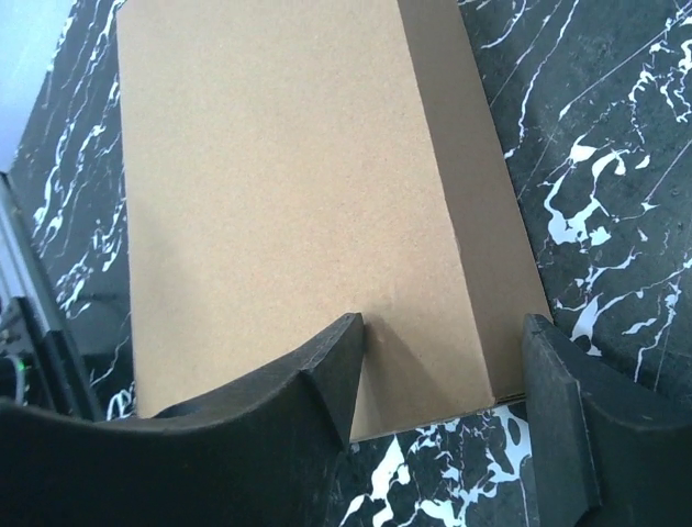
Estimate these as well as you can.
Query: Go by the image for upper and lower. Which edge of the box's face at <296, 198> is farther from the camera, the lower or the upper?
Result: upper
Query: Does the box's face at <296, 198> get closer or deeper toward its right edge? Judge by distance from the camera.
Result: closer
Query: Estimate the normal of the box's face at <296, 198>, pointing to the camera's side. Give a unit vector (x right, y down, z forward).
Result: (-0.67, -0.11, -0.73)
